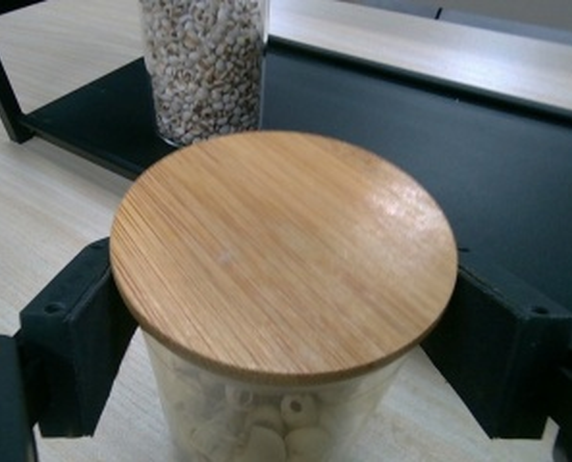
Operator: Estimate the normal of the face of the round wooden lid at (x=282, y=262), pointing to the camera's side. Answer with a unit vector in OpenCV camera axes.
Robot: [0.13, -0.69, -0.72]
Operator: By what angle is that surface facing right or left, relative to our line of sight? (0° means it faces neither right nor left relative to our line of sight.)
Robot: 10° right
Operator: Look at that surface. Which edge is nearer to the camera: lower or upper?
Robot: lower
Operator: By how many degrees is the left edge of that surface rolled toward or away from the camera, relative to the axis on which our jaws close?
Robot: 2° toward
